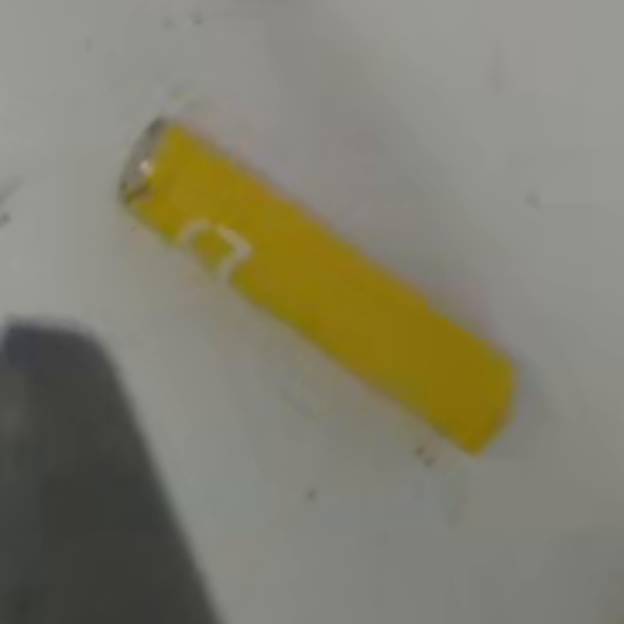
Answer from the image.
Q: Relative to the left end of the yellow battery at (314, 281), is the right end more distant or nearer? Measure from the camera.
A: more distant
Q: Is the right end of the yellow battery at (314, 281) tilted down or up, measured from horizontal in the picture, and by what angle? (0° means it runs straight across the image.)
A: 36 deg down
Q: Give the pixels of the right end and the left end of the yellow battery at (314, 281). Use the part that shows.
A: (506, 420) and (134, 150)
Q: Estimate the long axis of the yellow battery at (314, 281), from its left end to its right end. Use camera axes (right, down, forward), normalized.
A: (0.81, 0.50, 0.31)
